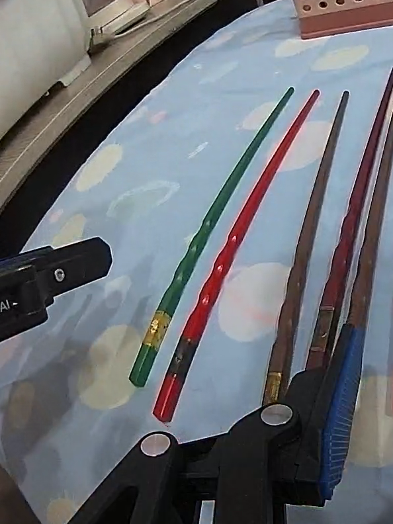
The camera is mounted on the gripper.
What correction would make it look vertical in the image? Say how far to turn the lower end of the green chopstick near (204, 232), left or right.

Turn it 28 degrees right

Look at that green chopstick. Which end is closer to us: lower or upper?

The lower end

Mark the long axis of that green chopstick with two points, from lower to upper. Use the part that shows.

(134, 385) and (293, 87)

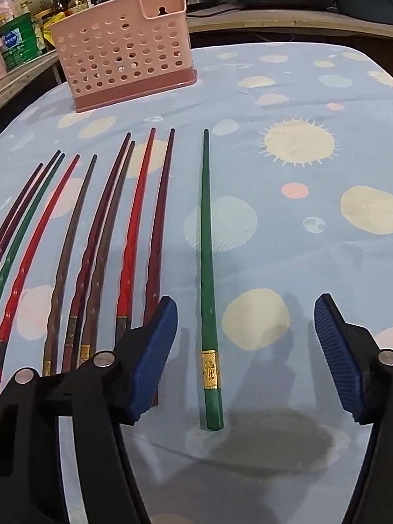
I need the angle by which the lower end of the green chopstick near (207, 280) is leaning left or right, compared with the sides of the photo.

2 degrees right

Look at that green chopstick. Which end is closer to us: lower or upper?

The lower end

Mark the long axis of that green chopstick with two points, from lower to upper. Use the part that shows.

(215, 430) and (206, 129)

